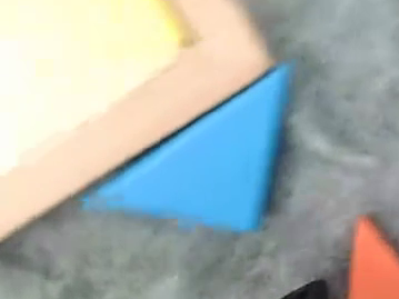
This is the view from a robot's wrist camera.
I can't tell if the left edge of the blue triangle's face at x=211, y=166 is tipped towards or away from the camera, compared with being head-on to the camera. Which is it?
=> away from the camera
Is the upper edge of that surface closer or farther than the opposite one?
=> closer
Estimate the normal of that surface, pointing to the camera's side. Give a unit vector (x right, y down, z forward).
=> x=-0.20, y=0.23, z=-0.95
